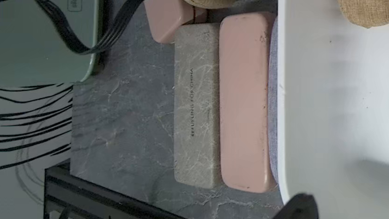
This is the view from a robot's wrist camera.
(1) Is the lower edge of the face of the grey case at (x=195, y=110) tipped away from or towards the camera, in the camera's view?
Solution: Away
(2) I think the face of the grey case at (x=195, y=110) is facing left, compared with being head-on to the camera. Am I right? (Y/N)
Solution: Y
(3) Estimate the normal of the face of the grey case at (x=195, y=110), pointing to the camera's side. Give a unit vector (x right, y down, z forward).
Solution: [-0.84, 0.12, -0.52]
